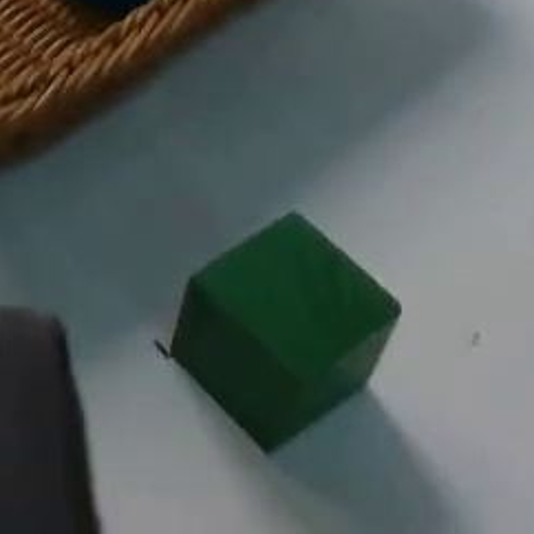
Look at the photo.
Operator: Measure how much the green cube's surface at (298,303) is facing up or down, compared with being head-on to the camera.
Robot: Up by 35°
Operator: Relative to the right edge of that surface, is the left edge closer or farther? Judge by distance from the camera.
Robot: Closer
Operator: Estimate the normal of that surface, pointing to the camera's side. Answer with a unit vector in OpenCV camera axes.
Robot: [0.21, -0.57, -0.79]
